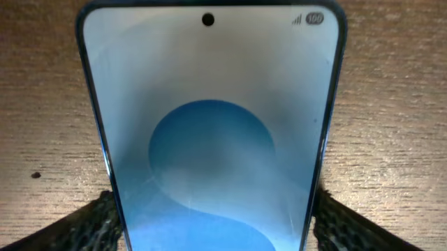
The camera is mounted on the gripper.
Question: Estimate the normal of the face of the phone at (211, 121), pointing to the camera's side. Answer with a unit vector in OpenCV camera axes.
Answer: x=0.00, y=0.34, z=-0.94

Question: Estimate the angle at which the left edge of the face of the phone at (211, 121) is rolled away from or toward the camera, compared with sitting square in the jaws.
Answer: 0°.

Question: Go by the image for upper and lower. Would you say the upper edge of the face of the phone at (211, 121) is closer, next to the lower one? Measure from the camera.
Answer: Yes.

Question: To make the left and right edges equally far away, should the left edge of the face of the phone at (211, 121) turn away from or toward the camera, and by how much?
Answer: Turn it toward the camera by 3°.

